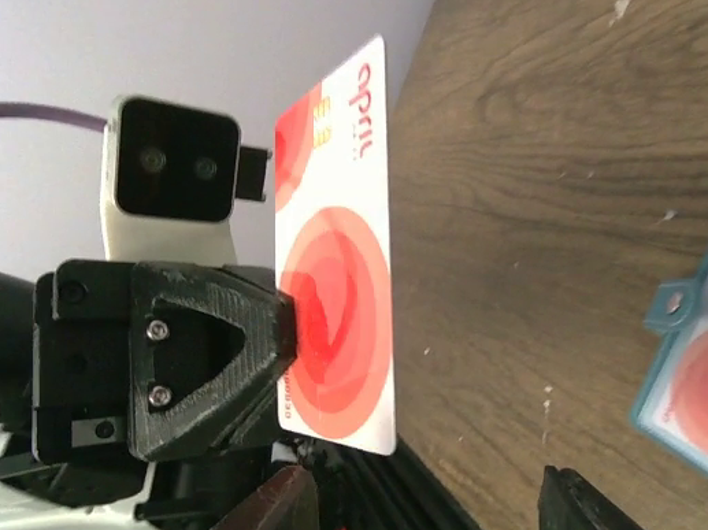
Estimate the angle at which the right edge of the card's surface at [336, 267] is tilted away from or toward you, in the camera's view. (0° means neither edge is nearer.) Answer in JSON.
{"direction": "toward", "degrees": 59}
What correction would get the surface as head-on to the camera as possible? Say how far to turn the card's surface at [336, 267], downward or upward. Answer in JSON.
{"turn": "down", "degrees": 6}
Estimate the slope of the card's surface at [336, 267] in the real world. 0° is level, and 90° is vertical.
18°
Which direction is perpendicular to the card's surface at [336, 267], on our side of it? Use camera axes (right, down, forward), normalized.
(-0.84, -0.06, -0.54)
